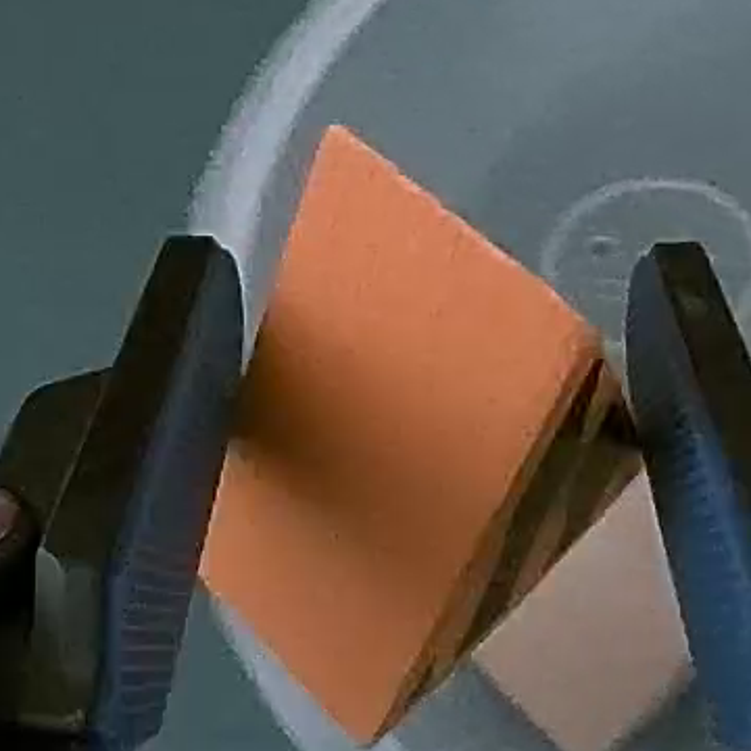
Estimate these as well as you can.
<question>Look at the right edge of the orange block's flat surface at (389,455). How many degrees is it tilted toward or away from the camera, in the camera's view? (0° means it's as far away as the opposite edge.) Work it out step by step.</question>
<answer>Normal (right, down, forward): x=-0.60, y=0.19, z=-0.77
Result: toward by 38°</answer>
